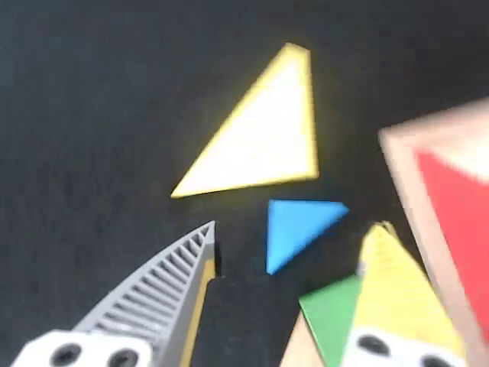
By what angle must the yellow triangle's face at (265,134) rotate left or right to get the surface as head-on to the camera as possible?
turn it 4° right

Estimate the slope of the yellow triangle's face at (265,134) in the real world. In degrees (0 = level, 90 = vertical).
0°

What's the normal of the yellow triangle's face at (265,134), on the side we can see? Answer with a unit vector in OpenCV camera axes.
[-0.13, -0.05, -0.99]

